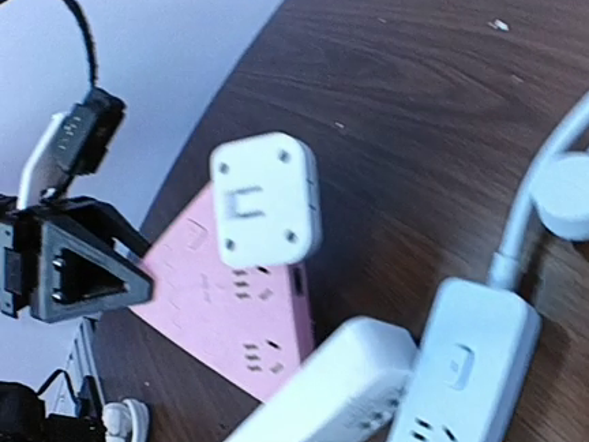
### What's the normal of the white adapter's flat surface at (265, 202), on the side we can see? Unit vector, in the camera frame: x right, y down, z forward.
x=-0.40, y=0.00, z=-0.92

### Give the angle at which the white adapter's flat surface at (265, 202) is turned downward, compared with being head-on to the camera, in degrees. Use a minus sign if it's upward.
-2

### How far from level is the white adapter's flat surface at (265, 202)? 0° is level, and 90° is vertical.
34 deg.

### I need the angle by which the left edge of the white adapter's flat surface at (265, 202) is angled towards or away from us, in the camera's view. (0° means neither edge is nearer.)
Away by 27 deg.

